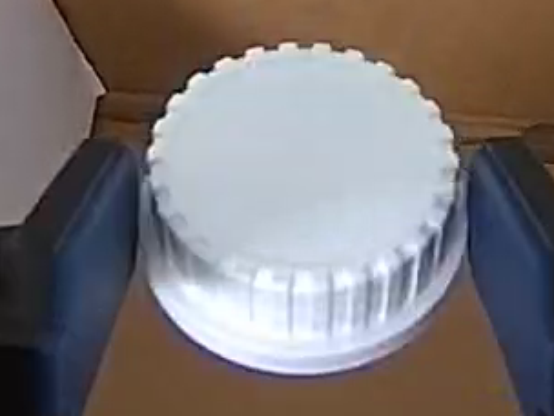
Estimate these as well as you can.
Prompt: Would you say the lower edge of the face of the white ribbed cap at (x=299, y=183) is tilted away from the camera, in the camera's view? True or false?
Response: False.

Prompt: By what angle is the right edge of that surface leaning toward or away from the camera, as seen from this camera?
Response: Toward the camera by 5 deg.

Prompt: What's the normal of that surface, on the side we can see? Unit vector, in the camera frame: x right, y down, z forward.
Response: (-0.08, -0.65, -0.76)

